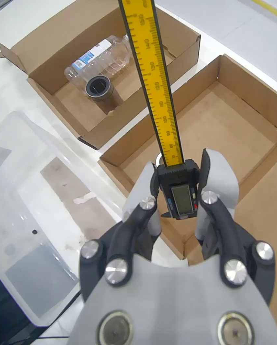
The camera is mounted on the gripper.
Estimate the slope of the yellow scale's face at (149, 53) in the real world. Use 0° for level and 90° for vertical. 50°
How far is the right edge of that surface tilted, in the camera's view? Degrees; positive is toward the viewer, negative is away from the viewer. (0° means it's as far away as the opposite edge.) 1
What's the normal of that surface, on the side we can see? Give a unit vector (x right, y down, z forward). x=-0.06, y=0.62, z=-0.78
